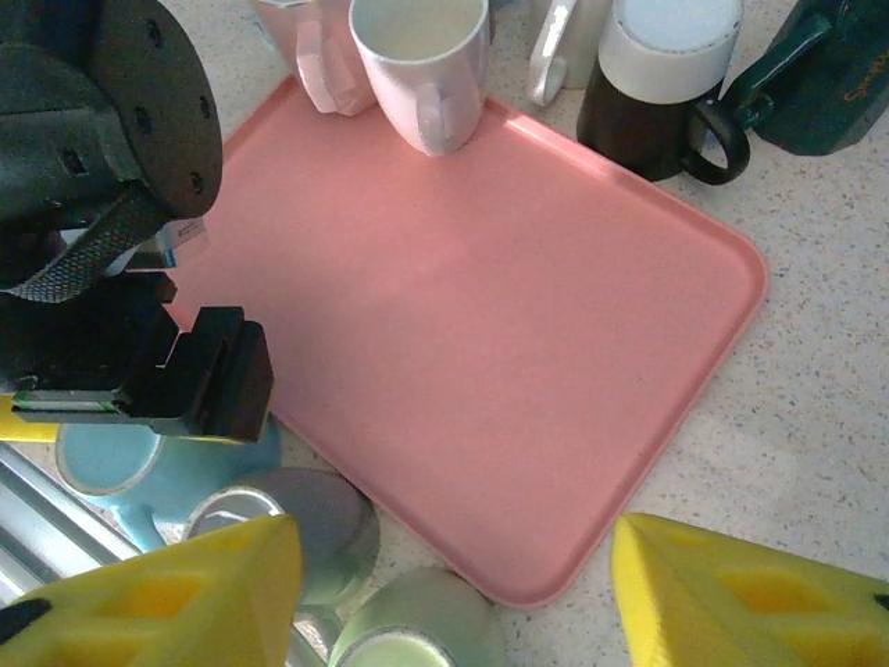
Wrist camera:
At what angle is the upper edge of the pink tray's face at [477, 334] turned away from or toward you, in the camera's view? away by 18°
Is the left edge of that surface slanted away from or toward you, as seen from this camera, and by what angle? away by 4°
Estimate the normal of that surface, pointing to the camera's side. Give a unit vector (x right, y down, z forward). x=-0.13, y=-0.31, z=-0.94
